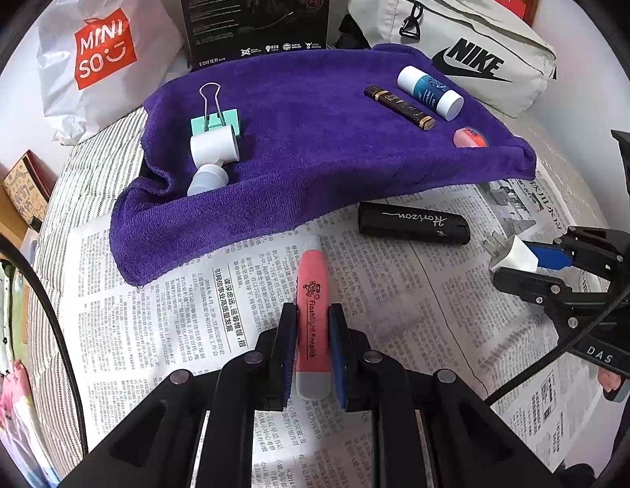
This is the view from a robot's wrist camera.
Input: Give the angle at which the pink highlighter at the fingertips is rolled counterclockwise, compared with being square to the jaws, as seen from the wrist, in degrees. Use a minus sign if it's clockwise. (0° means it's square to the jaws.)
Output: 2
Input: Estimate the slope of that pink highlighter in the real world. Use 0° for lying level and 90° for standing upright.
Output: 3°
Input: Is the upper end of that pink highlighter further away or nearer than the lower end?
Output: further away
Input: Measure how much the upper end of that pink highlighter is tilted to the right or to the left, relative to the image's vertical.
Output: left by 1°
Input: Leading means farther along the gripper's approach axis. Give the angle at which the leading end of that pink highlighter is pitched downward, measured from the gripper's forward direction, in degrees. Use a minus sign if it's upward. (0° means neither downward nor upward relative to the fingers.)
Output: -50
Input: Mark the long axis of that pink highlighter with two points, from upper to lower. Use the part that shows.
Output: (311, 235) and (314, 399)
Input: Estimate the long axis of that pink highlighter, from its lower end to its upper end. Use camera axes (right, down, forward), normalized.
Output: (-0.03, -0.90, 0.44)
